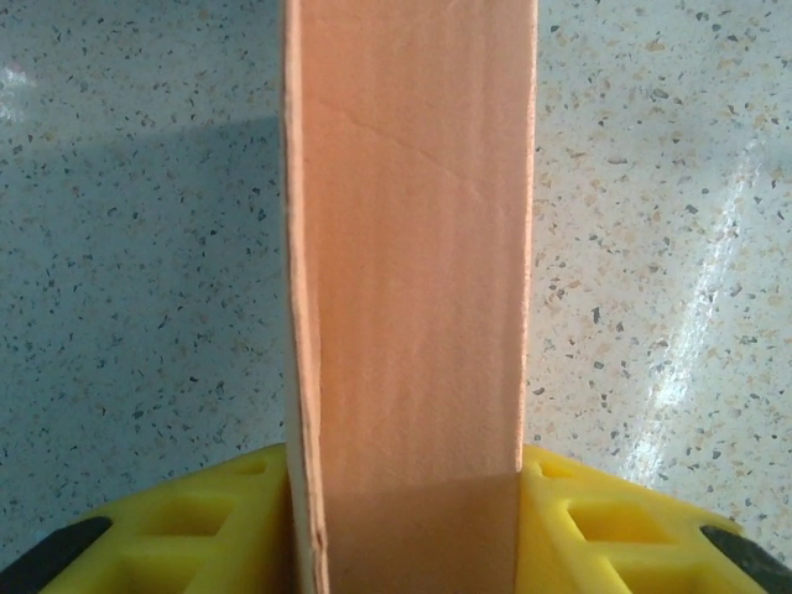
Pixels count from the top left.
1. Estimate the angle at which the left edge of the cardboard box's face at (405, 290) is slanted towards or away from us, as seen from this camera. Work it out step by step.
Normal (right, down, forward): x=0.12, y=0.07, z=-0.99
Result: 8 deg towards
